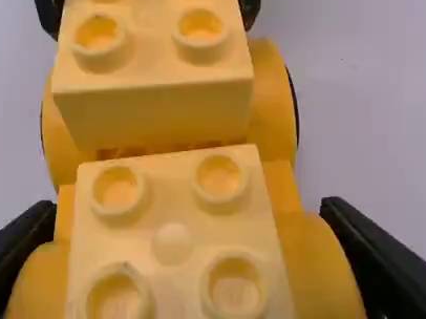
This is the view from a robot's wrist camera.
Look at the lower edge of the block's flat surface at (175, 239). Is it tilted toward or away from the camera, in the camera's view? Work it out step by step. Normal (right, down, forward): [0.03, -0.43, -0.90]
Result: toward the camera
